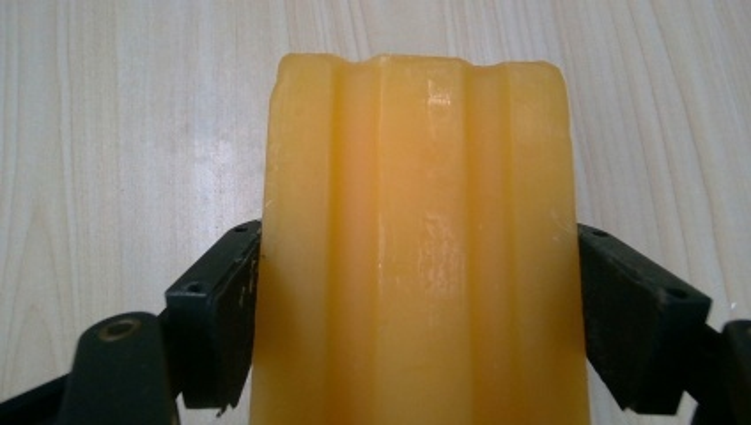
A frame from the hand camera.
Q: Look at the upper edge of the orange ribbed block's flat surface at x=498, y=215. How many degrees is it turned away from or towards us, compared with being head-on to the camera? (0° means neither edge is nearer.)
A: 8° away from us
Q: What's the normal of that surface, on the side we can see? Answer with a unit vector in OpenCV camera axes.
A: (-0.01, -0.14, -0.99)
